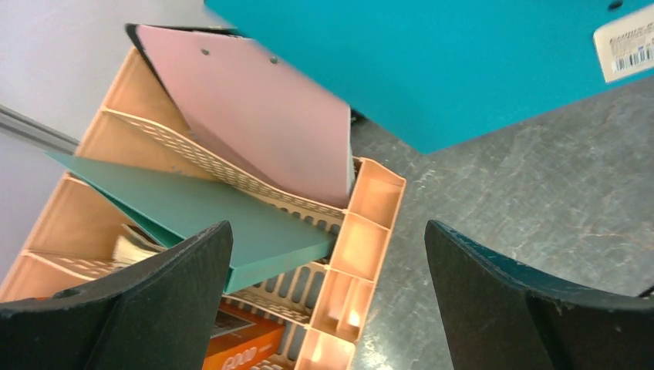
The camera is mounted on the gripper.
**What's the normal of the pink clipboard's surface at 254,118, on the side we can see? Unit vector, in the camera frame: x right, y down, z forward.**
[-0.26, 0.82, -0.51]

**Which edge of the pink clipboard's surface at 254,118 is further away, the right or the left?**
left

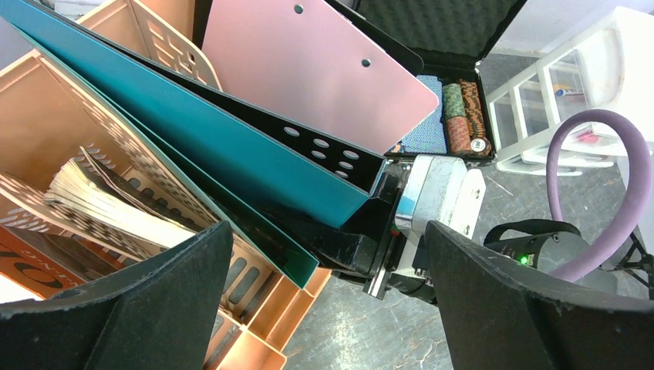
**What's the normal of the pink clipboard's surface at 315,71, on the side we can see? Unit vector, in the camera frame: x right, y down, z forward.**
[-0.40, 0.68, -0.62]

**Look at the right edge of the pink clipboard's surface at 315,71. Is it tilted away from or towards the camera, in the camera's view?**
towards

